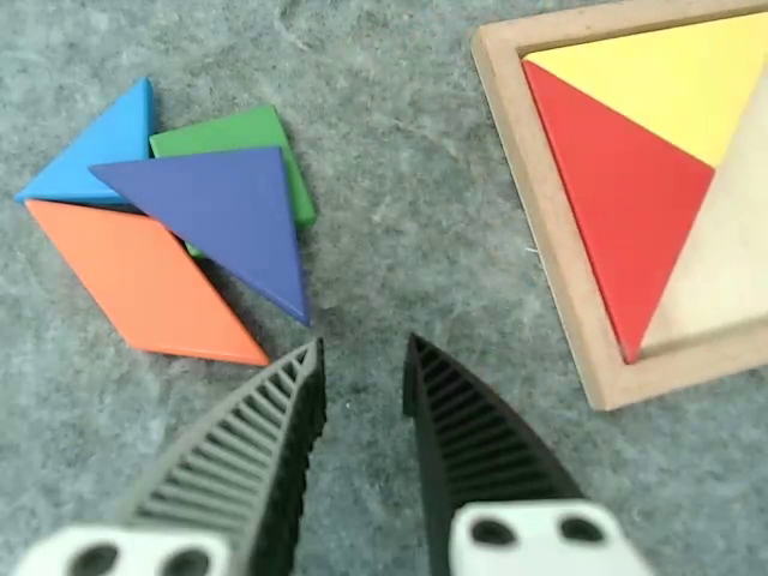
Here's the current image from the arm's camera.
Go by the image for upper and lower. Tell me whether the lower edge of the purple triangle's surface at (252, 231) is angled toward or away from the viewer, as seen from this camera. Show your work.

Normal (right, down, forward): (0.10, -0.21, -0.97)
Result: toward

